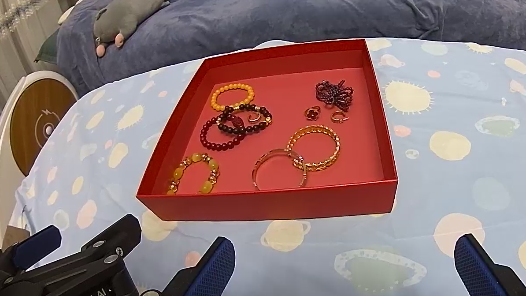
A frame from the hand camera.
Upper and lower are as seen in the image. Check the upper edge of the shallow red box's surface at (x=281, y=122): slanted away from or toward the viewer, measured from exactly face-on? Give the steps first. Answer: Normal (right, down, forward): [-0.26, -0.66, -0.71]
Result: Away
